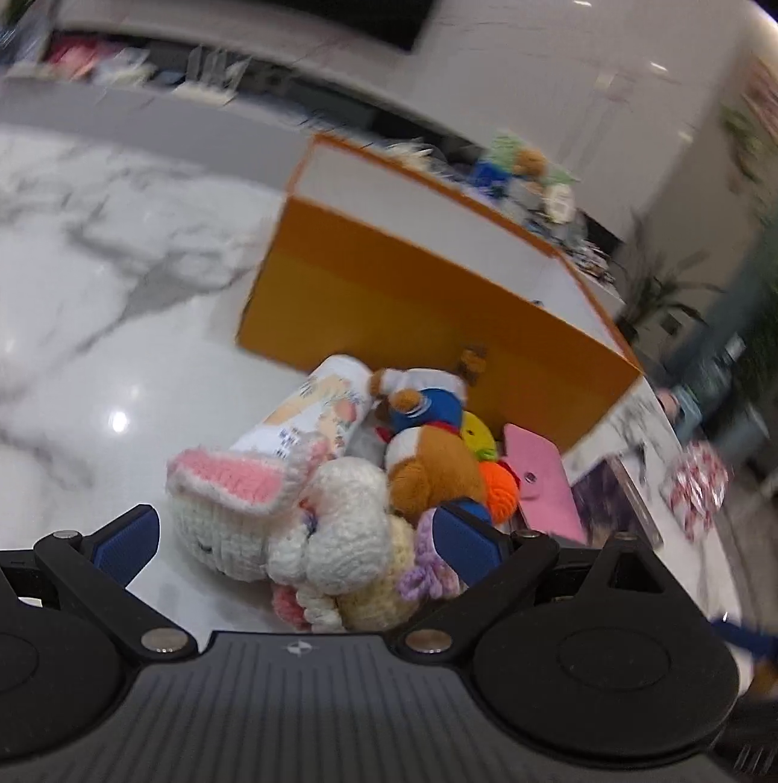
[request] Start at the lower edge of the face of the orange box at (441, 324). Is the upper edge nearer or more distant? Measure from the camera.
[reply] nearer
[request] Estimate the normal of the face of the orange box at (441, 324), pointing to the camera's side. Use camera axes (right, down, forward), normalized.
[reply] [0.03, 0.68, -0.73]
